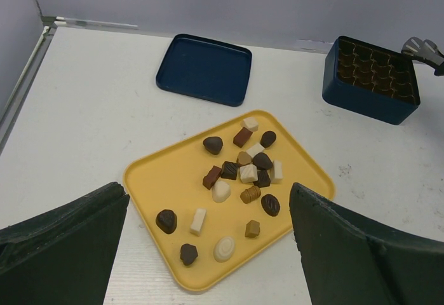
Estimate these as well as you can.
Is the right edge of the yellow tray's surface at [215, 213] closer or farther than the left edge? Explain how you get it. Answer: Normal (right, down, forward): [0.17, -0.55, -0.82]
Result: Farther.
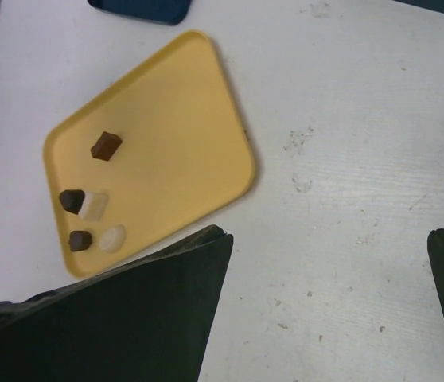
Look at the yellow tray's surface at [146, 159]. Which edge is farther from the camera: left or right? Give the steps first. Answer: Normal (right, down, forward): [-0.61, -0.10, -0.79]
Result: The left edge.
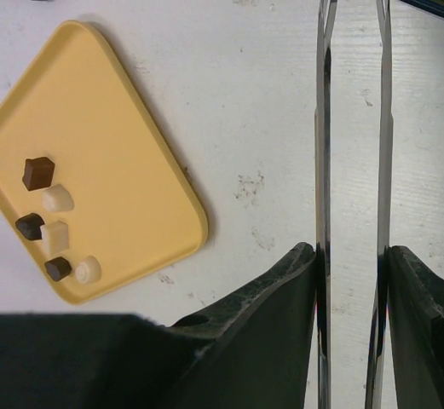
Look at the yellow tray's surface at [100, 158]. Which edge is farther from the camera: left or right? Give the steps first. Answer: Normal (right, down, forward): [-0.65, 0.34, -0.68]
Result: The left edge.
